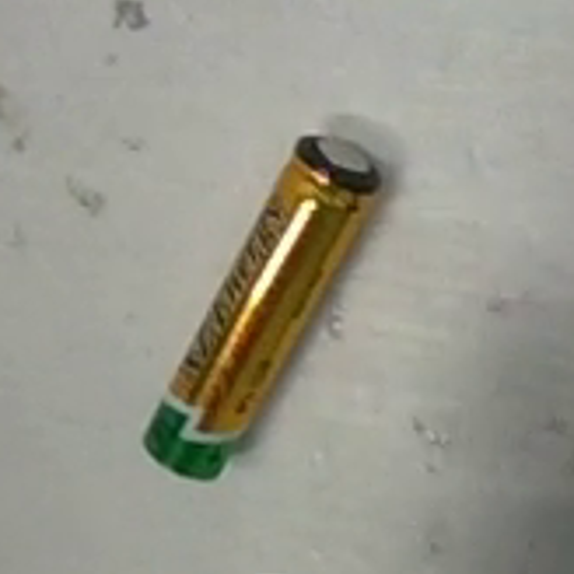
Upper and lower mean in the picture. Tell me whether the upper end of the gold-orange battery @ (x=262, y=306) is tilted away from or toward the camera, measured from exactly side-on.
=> toward
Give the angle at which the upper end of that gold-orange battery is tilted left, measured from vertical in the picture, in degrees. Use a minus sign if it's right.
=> -27
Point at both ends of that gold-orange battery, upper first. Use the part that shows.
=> (x=348, y=139) and (x=177, y=474)
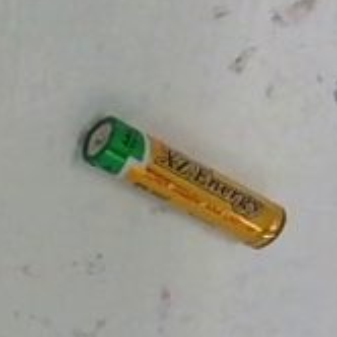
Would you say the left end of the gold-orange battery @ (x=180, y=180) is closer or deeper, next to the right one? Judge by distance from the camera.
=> closer
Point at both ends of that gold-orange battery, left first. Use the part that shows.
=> (x=87, y=132) and (x=280, y=232)
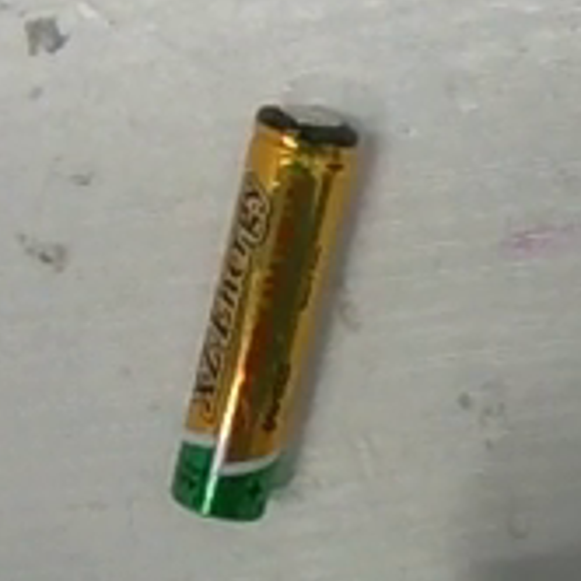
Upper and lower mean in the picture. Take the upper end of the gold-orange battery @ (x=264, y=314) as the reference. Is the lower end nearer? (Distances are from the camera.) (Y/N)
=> N
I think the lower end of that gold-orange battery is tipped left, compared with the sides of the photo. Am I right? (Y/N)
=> Y
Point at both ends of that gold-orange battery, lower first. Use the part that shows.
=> (x=222, y=519) and (x=307, y=105)
